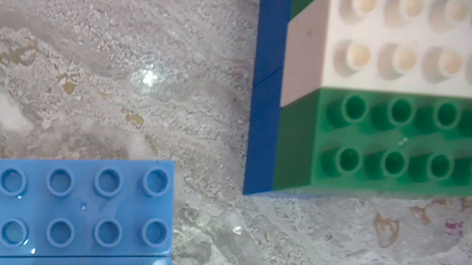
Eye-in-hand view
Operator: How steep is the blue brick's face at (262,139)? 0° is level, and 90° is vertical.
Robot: 89 degrees
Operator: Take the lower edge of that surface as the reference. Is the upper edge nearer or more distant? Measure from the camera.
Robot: more distant
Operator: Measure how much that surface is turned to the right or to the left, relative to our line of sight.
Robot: left by 57 degrees
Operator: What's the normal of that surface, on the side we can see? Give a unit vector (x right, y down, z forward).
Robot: (-0.87, -0.13, -0.48)
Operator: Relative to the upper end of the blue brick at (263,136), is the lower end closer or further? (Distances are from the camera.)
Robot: closer
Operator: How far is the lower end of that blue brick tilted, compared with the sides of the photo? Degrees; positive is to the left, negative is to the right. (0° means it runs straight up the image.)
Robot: 6
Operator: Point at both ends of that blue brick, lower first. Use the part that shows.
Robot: (256,194) and (270,70)
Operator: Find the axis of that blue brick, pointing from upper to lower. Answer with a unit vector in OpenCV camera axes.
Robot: (-0.01, 0.97, -0.24)
